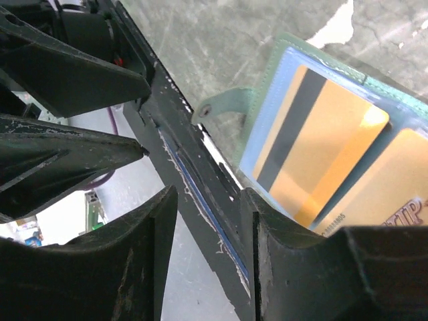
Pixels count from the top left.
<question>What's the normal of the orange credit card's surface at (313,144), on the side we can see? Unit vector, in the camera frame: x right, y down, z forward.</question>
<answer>(-0.79, 0.23, -0.57)</answer>
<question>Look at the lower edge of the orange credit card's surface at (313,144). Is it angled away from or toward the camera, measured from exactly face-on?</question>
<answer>Away from the camera</answer>
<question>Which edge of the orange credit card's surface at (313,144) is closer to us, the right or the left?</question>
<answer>The right edge</answer>
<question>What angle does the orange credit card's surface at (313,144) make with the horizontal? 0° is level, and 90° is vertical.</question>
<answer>1°</answer>
